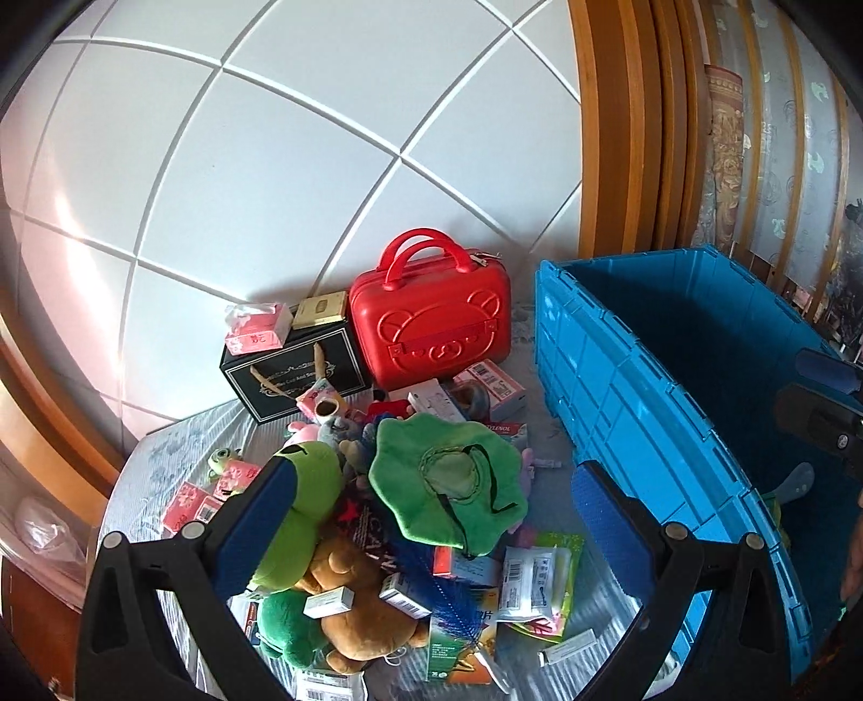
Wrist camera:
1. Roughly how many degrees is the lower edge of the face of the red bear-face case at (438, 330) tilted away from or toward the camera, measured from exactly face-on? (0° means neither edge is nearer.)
away by 31°
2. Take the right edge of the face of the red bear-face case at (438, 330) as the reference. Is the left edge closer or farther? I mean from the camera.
closer
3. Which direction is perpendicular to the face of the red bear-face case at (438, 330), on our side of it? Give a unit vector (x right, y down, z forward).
[0.24, 0.54, -0.81]
